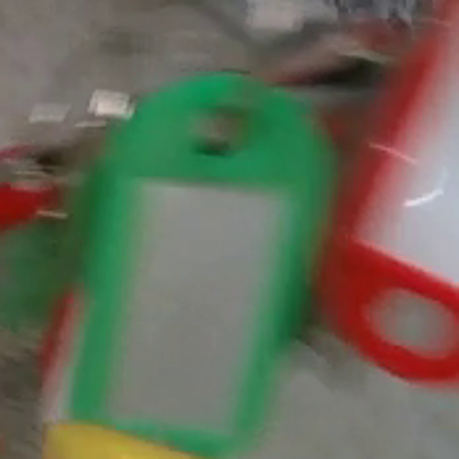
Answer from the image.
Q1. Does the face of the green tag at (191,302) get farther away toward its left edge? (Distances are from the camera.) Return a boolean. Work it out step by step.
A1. Normal (right, down, forward): [0.28, 0.34, -0.90]
Result: False

